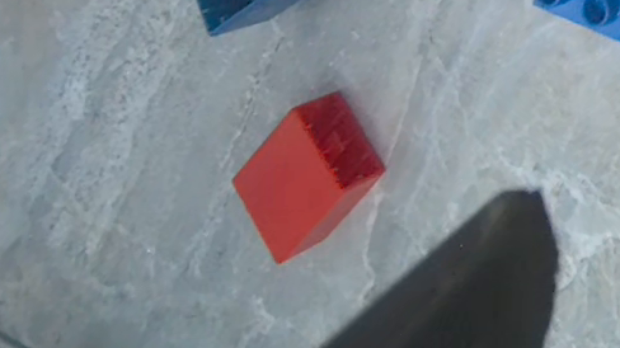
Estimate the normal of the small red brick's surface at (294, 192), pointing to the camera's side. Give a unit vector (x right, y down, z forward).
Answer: [-0.74, 0.30, -0.60]
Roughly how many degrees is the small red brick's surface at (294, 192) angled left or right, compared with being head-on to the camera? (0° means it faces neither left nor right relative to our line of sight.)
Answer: Left by 52°.
